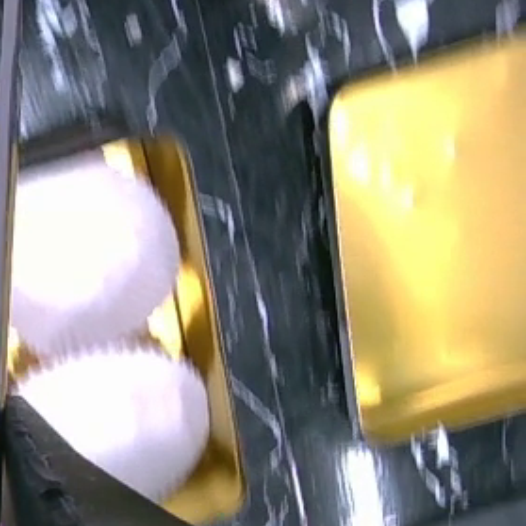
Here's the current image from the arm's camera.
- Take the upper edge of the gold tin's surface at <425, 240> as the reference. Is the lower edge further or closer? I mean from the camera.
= further
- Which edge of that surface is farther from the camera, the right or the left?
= right
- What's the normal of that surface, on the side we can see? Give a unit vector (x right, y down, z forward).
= [0.47, 0.24, -0.85]
